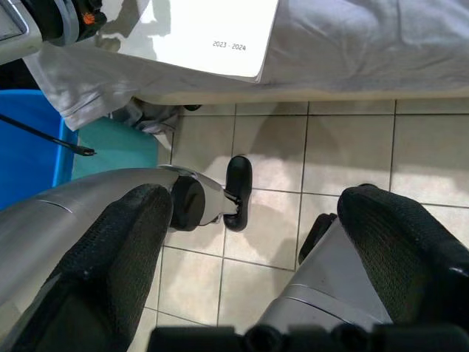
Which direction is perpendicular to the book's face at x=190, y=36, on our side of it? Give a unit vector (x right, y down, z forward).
(-0.34, 0.40, -0.85)

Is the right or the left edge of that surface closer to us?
Right.

